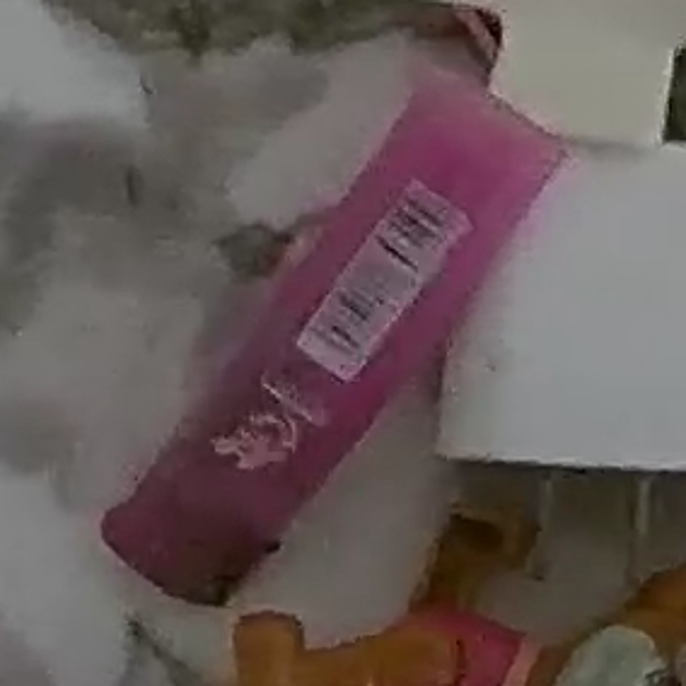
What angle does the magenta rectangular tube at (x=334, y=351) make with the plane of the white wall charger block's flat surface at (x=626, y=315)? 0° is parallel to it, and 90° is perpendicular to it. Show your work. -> Ends: upper (x=504, y=104); lower (x=157, y=591)
Axis, lower to upper (right, down, forward): (0.53, -0.76, -0.38)
Other normal: (-0.03, -0.06, -1.00)
Result: 24 deg
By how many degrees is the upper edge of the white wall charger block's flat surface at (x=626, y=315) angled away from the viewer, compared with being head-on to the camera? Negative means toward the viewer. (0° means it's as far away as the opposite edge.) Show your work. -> Normal (right, down, forward): (-0.03, -0.06, -1.00)
Result: 5
